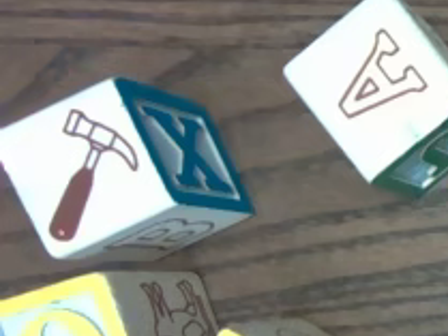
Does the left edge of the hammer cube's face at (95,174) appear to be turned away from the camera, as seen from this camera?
Yes.
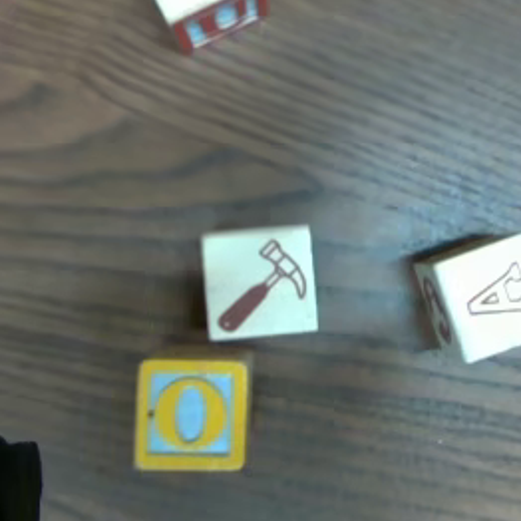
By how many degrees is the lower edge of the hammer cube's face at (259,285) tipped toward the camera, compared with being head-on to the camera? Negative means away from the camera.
-3
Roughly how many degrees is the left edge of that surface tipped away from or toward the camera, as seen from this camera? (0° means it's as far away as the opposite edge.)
Away from the camera by 2°.
